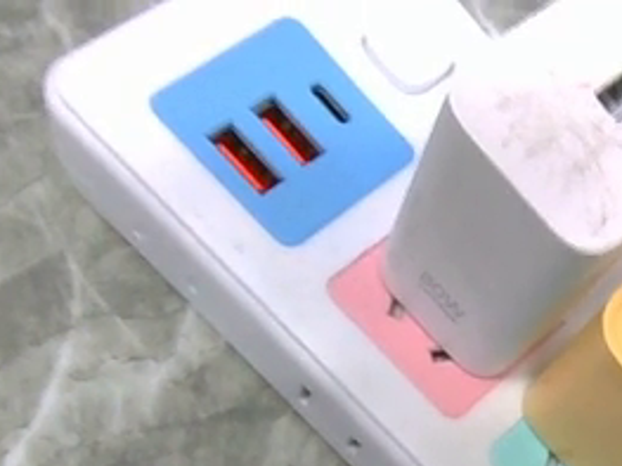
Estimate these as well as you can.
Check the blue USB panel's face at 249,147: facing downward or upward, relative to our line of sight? upward
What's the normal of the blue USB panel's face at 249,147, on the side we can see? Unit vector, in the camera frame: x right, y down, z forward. [0.11, -0.44, -0.89]
